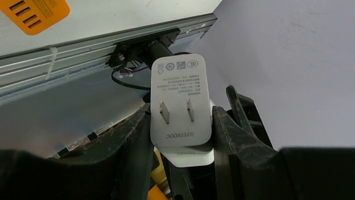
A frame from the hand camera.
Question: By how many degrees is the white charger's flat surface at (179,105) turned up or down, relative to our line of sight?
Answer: 19° up

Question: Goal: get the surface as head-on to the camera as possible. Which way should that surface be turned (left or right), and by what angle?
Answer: turn it 7° right

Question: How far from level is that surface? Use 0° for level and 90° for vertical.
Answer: 76°

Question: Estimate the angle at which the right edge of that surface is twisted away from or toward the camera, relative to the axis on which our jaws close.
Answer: 3° toward

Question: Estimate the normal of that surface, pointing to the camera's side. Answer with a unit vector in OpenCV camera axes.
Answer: x=-0.12, y=-0.35, z=-0.93

